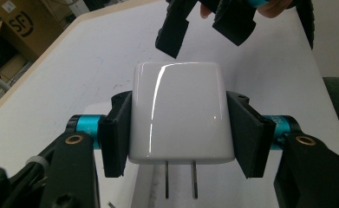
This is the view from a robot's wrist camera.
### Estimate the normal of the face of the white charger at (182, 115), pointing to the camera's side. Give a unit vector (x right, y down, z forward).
(0.04, -0.35, -0.93)

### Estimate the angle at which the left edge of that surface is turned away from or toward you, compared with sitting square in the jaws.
0°

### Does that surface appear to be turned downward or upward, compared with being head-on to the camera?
upward

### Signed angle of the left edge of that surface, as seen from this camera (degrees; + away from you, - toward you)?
-6

